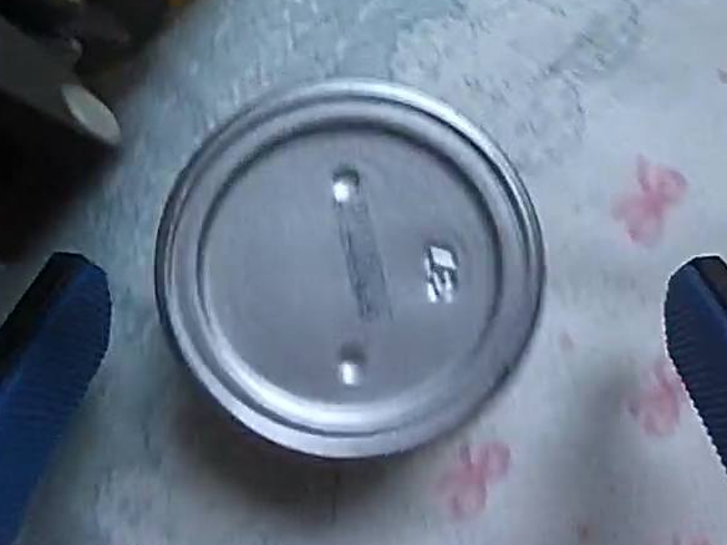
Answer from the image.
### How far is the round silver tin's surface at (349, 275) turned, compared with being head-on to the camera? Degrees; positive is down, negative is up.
3

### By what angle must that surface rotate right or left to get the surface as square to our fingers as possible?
turn it left by 1°

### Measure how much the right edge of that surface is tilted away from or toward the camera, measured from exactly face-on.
toward by 1°

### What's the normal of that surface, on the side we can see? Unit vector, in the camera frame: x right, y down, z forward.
(0.00, 0.05, -1.00)

